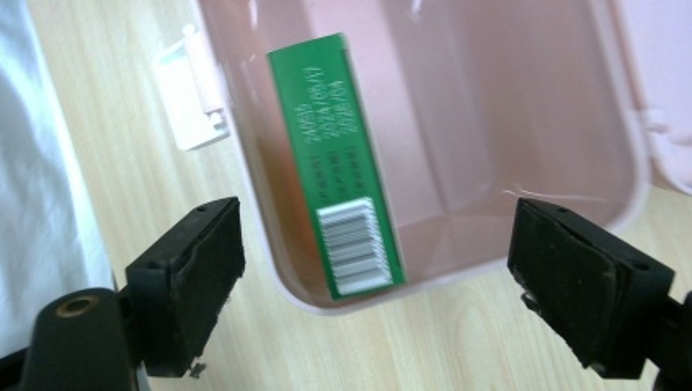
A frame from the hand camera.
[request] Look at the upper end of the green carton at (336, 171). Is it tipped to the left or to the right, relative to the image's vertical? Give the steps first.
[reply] Ends: upper (304, 41); lower (367, 294)
Result: Left
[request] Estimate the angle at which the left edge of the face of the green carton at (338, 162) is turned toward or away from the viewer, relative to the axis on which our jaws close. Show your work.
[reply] Normal (right, down, forward): (0.01, 0.04, -1.00)
Line between the fingertips: (1.00, 0.01, 0.01)
Result: 0°
